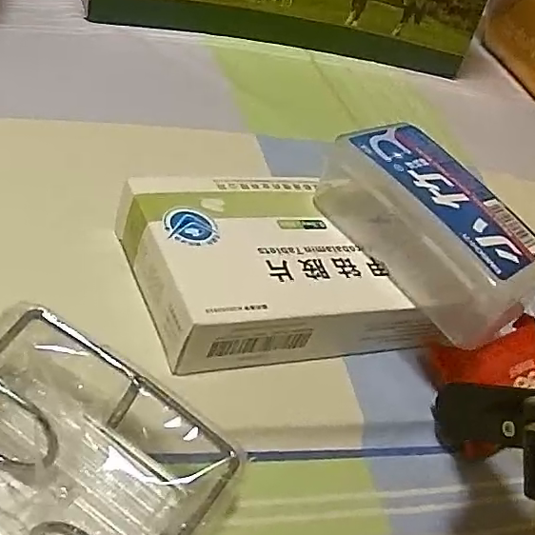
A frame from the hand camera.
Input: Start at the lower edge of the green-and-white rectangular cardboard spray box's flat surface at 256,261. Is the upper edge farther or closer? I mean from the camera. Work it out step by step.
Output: Normal (right, down, forward): (0.32, -0.70, -0.63)
Result: Farther.
